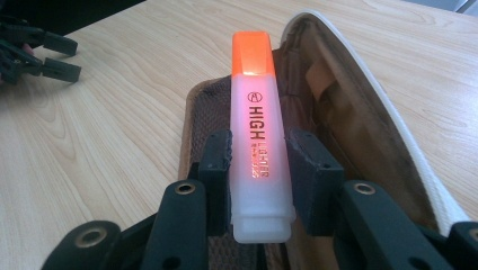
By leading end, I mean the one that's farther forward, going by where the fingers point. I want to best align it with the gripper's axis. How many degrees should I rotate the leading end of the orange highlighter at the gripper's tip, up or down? turn it down by 42 degrees
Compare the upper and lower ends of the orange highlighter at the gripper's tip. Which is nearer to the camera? the lower end
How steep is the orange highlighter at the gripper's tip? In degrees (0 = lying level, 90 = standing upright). 10 degrees
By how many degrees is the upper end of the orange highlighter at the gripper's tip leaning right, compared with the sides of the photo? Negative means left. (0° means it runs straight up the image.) -4
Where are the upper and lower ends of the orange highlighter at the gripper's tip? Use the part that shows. (252, 31) and (265, 242)
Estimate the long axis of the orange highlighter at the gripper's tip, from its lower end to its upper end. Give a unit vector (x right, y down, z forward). [-0.02, -0.87, 0.50]
